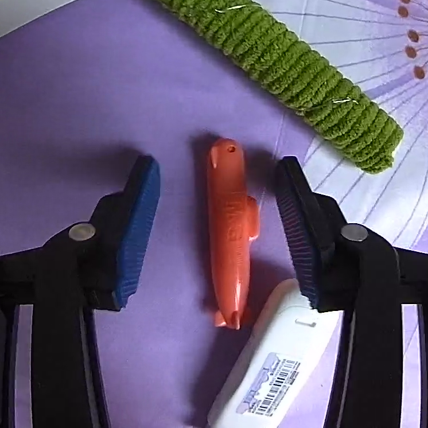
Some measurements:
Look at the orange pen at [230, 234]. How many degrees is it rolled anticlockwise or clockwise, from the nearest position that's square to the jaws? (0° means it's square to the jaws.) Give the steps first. Ends: upper [227, 138]; lower [233, 329]
Axis, lower to upper (right, down, forward): (-0.03, -1.00, -0.04)
Fingers: (0.01, -0.61, 0.79)
Result: Anticlockwise by 2°
